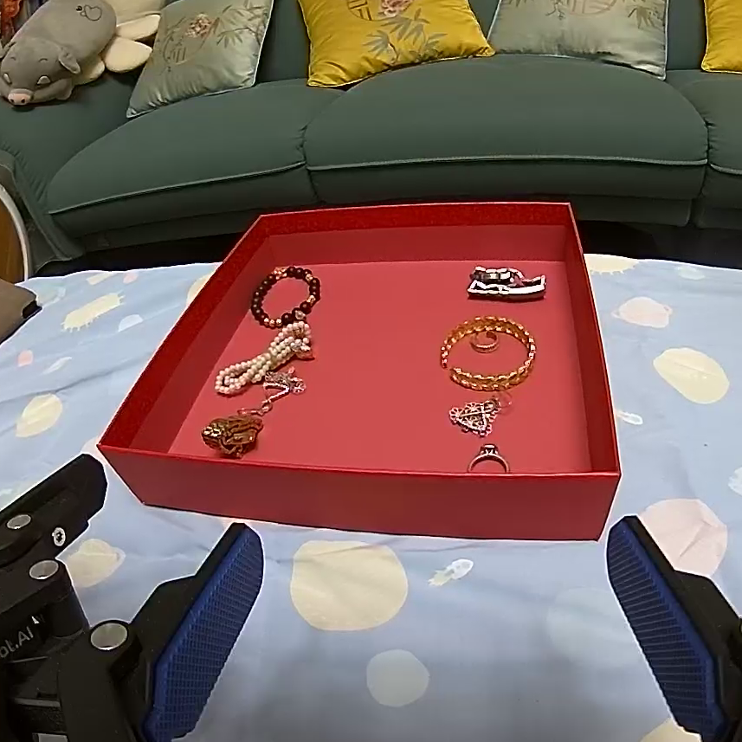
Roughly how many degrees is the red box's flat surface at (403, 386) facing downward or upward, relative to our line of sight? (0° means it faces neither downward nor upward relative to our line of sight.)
up by 46 degrees

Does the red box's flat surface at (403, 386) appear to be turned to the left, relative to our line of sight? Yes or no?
yes

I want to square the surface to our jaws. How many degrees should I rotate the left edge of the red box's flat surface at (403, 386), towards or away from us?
turn it towards us by 5 degrees

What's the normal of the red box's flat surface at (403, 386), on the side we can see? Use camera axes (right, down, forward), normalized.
x=-0.17, y=-0.73, z=-0.66

